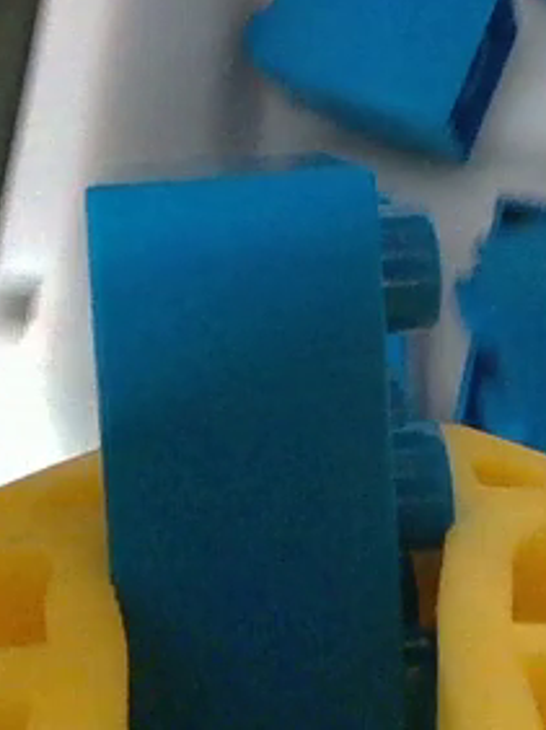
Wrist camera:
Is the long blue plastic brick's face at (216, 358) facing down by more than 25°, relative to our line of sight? No
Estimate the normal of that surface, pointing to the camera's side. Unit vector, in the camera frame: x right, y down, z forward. [0.03, 0.26, -0.96]
